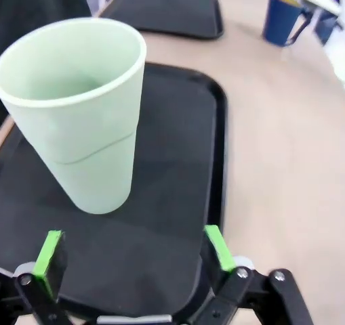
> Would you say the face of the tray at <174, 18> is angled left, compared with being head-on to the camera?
No
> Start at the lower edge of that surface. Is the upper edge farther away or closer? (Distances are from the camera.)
Farther away
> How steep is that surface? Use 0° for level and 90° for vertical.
0°
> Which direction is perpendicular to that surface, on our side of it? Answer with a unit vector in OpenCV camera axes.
[0.12, -0.54, -0.83]
